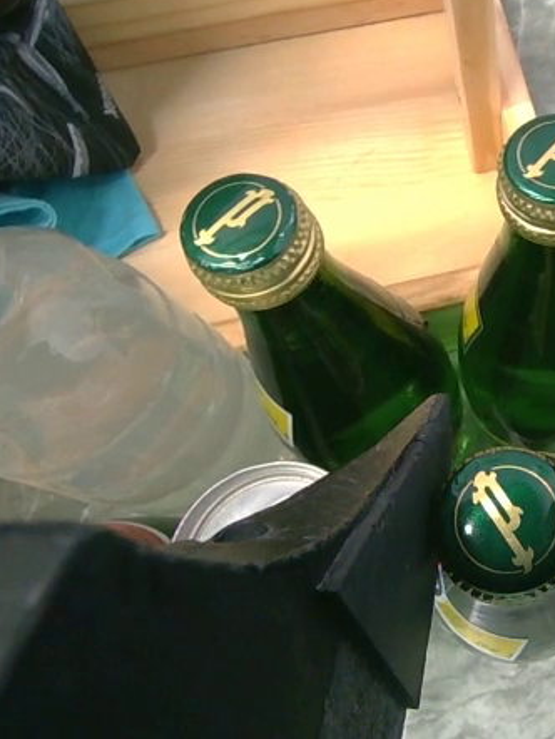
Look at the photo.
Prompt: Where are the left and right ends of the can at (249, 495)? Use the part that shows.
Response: (171, 533) and (320, 461)

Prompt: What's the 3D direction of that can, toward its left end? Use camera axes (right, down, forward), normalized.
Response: x=-0.89, y=0.42, z=0.17

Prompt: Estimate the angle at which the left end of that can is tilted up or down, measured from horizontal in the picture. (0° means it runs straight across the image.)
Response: 26° down.

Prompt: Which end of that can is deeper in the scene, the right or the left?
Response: Left.

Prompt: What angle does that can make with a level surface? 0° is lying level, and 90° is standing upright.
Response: 1°.

